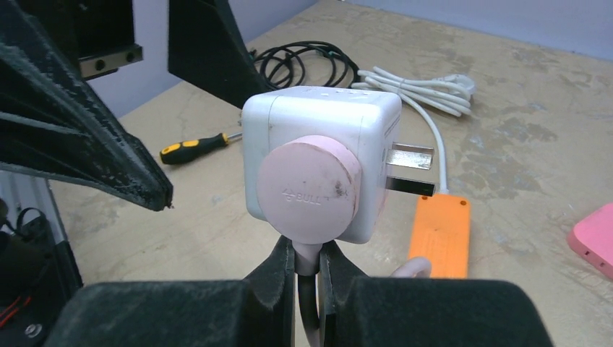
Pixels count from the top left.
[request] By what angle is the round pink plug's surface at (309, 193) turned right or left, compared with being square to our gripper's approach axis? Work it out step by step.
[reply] Normal (right, down, forward): [-0.30, 0.27, -0.92]
Fingers: [0.01, -0.72, 0.70]
Result: 19° left
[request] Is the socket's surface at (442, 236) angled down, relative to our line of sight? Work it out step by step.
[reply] Normal (right, down, forward): [-0.23, -0.65, -0.72]
Result: no
